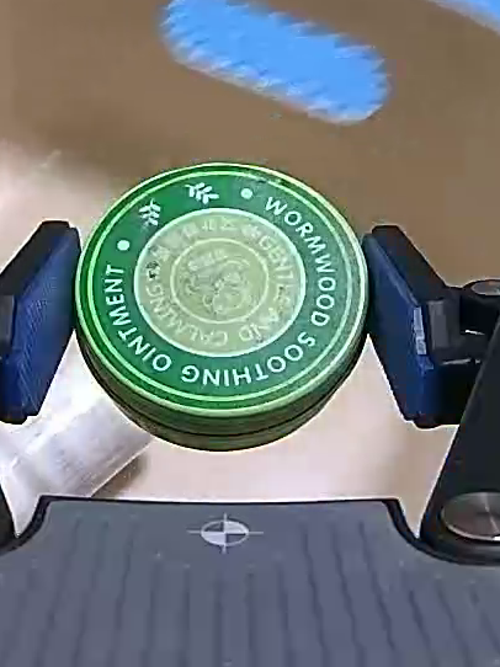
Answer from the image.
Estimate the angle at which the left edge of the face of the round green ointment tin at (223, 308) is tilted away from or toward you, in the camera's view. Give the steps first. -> Normal (right, down, forward): x=-0.02, y=-0.38, z=-0.93
Result: 3 deg away
